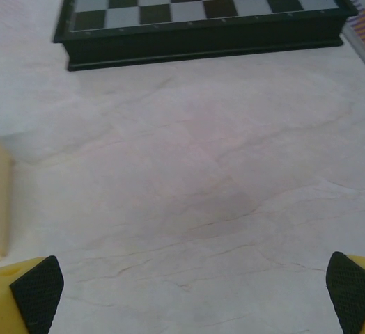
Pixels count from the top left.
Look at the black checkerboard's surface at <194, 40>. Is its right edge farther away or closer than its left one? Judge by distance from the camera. farther away
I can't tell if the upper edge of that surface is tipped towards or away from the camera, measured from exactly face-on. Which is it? towards the camera
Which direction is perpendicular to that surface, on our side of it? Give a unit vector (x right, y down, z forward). [0.09, 0.80, -0.60]
